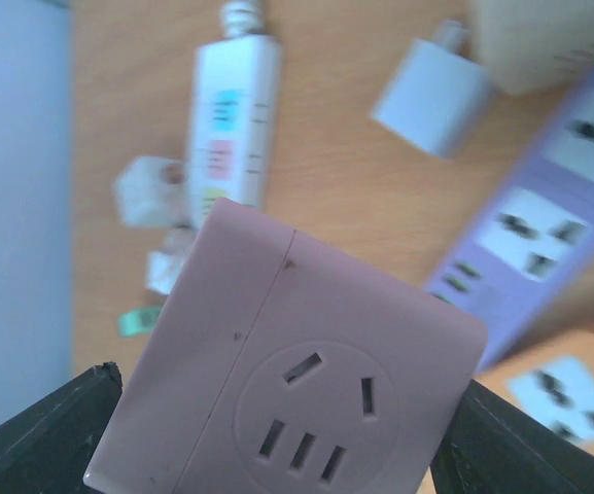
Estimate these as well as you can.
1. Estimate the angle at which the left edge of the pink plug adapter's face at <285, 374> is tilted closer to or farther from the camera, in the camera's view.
closer to the camera by 5 degrees
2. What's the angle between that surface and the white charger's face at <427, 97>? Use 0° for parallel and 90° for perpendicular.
47 degrees
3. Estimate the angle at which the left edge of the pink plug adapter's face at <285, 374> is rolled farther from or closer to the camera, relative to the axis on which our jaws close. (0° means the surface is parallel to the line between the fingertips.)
closer to the camera by 3 degrees
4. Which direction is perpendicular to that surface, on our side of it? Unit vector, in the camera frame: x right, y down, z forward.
(0.11, -0.02, -0.99)
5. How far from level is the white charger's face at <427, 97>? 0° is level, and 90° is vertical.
0 degrees
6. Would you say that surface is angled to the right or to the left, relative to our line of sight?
to the left
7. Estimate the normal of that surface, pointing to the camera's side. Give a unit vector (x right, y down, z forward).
(-0.65, 0.03, -0.76)
